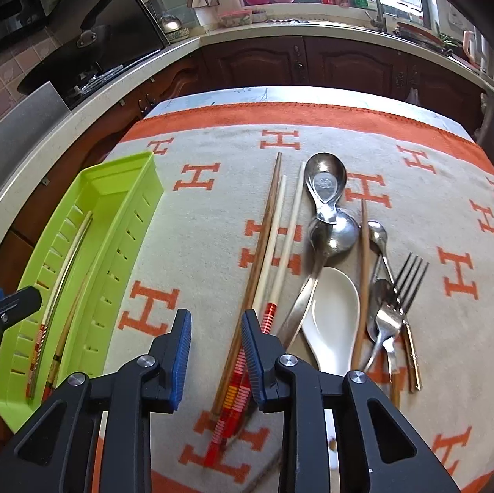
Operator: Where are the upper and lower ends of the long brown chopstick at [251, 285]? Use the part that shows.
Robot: [280, 152] and [212, 415]
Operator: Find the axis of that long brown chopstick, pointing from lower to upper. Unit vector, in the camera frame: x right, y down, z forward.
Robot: [0.23, -0.84, 0.50]
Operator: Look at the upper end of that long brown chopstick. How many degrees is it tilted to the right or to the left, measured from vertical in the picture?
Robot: 15 degrees right
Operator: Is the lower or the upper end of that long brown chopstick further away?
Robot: Upper
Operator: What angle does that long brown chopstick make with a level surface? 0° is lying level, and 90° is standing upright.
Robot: 0 degrees
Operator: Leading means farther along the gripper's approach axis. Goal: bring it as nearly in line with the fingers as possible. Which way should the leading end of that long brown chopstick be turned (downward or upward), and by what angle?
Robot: Turn it 50 degrees down
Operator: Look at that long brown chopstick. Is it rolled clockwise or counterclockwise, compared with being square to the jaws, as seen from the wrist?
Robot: CW
